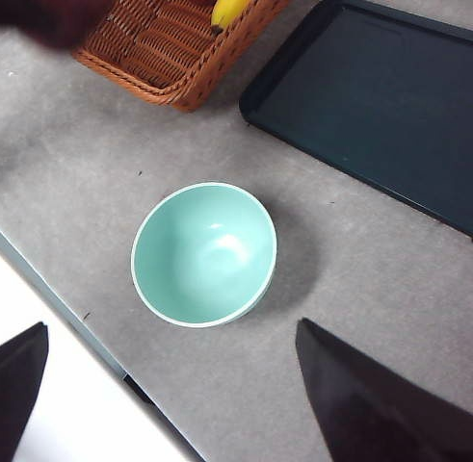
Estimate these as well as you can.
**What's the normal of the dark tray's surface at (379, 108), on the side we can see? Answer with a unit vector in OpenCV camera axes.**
(-0.26, -0.37, -0.89)

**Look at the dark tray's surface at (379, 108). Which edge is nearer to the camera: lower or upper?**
Lower

